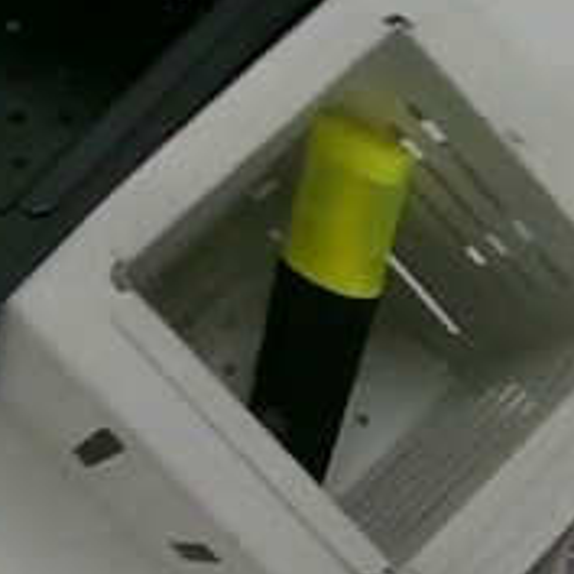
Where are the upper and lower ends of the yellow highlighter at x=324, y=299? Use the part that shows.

x=368, y=121 and x=282, y=470

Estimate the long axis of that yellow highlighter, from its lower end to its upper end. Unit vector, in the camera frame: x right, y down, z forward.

(0.21, -0.89, -0.41)

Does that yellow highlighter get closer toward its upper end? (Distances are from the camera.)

yes

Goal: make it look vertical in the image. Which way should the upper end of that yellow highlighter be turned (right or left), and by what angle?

turn it 14 deg left

